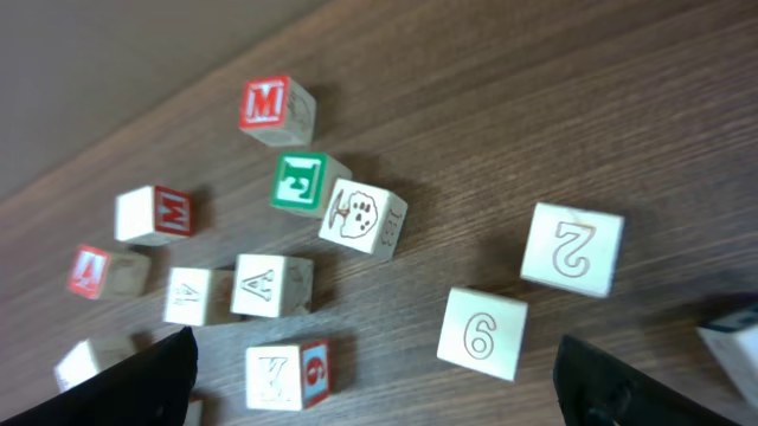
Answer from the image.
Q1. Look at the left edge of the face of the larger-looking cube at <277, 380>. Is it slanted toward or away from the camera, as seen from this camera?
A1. away

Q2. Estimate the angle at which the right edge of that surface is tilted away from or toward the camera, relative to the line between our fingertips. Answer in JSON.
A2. {"direction": "toward", "degrees": 18}

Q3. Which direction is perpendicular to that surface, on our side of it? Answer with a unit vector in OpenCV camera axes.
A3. [-0.31, -0.08, -0.95]

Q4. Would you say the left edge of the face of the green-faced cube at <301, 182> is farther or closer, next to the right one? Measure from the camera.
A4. farther

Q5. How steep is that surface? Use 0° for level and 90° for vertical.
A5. 0°

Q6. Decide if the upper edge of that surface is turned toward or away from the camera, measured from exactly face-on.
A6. away

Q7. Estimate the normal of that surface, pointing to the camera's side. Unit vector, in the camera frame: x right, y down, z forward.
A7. [-0.35, -0.20, -0.92]

